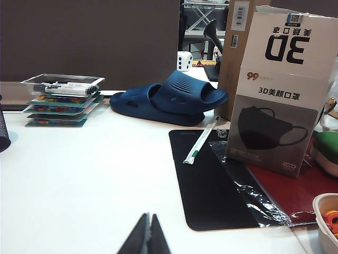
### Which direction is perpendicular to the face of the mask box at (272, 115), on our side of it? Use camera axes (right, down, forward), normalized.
[-0.51, 0.35, -0.78]

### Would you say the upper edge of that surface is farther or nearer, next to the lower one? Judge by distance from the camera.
Nearer.

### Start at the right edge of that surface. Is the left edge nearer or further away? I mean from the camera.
Further away.

